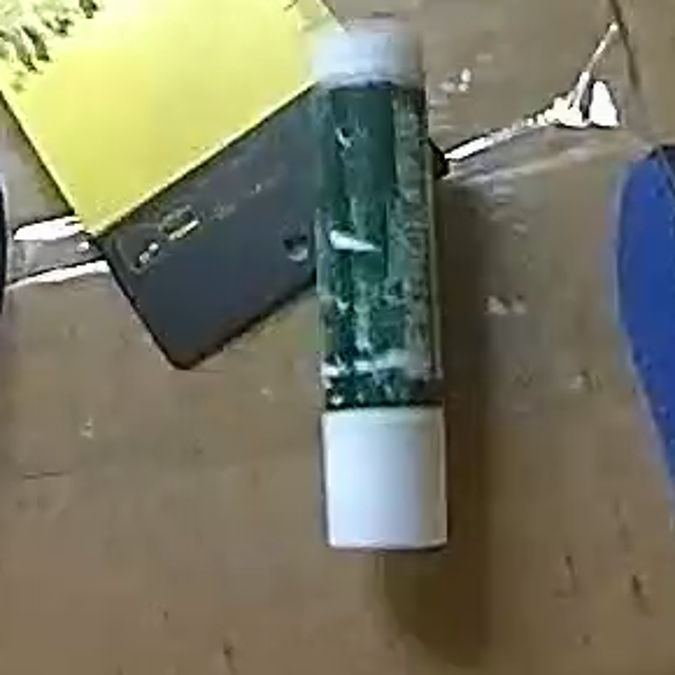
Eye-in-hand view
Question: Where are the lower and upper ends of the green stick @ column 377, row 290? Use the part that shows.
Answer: column 385, row 554 and column 367, row 25

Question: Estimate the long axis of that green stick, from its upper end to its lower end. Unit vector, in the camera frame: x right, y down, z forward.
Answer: [0.03, 0.99, -0.13]

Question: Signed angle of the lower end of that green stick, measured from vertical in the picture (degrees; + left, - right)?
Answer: -2

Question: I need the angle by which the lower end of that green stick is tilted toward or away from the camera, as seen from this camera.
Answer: Toward by 10 deg.

